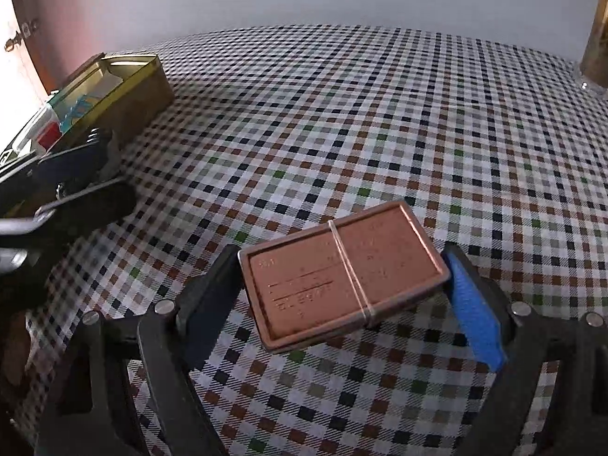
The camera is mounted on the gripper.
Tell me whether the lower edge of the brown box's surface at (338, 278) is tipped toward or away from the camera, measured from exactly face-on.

toward

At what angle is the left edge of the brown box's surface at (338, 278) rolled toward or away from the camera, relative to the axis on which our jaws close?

away by 1 deg

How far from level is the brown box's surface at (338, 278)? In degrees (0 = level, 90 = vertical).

2 deg

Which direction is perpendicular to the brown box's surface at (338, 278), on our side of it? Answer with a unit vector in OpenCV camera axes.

[-0.12, -0.50, -0.86]

